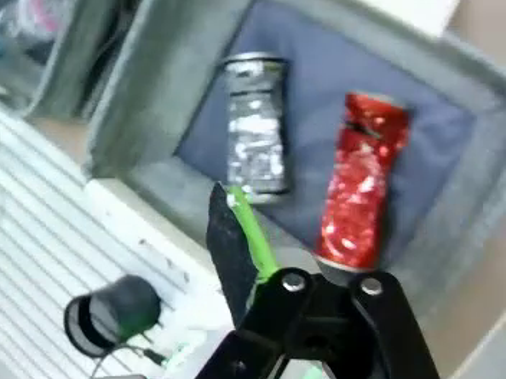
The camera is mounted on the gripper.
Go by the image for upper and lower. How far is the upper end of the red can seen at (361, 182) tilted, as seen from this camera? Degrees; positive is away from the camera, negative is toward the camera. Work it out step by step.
Ends: upper (379, 96); lower (337, 267)
Axis, lower to upper (right, down, forward): x=0.23, y=-0.96, z=-0.17
Result: -6

